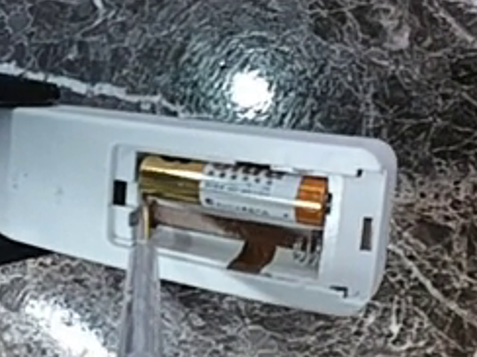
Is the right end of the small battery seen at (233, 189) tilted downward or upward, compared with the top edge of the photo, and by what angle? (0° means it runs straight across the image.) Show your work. Ends: right (328, 203); left (137, 175)
Result: Down by 8°.
